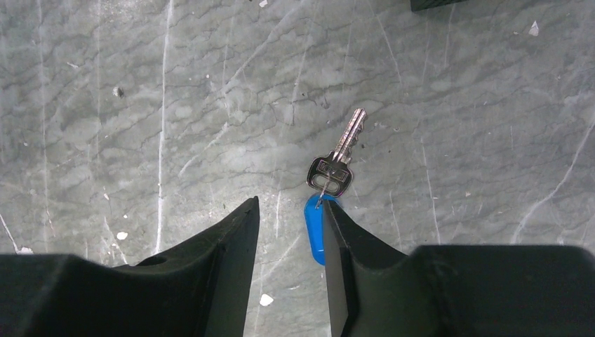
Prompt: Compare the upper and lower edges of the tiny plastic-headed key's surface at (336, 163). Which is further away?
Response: Lower

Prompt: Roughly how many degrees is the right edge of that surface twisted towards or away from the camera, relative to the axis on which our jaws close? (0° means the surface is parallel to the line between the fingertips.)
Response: 8° towards

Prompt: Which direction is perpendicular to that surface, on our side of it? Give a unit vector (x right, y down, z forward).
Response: x=-0.16, y=0.25, z=-0.95

